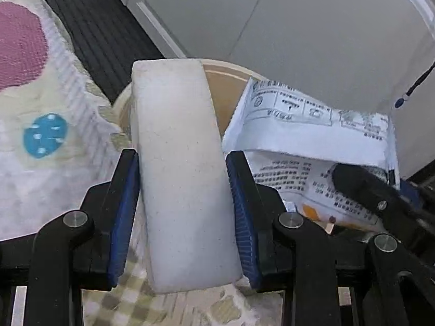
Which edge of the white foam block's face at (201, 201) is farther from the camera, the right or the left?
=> Right.
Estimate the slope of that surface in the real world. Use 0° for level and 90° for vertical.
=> 15 deg.
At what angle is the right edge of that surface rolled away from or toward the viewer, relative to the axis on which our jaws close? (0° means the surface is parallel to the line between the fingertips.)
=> 10 deg away.
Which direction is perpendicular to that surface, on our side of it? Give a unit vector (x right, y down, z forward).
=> [0.29, -0.21, -0.93]
